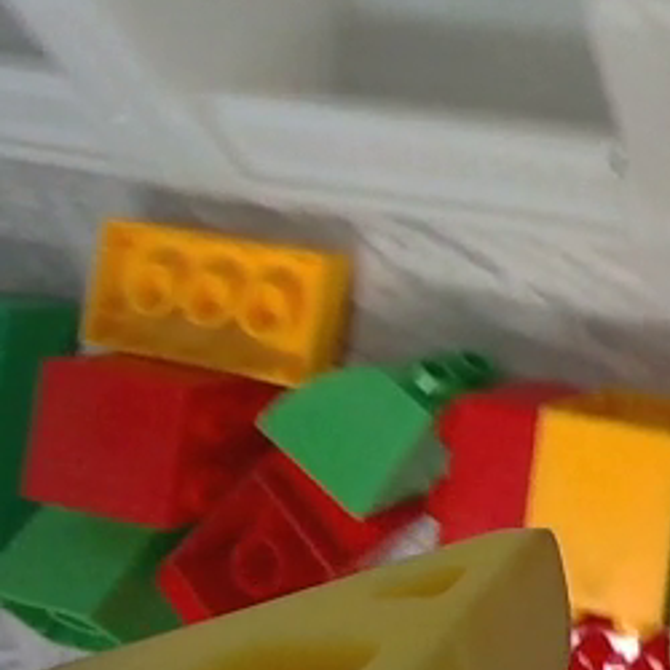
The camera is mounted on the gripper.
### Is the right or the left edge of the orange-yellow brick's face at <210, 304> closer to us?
right

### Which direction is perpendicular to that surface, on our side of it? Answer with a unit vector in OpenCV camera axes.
x=-0.62, y=0.02, z=-0.78

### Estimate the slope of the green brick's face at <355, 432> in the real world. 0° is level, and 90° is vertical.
1 degree

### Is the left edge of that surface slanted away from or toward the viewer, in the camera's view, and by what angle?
away by 36 degrees

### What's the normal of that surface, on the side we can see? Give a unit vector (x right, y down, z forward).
x=-0.61, y=0.07, z=-0.79

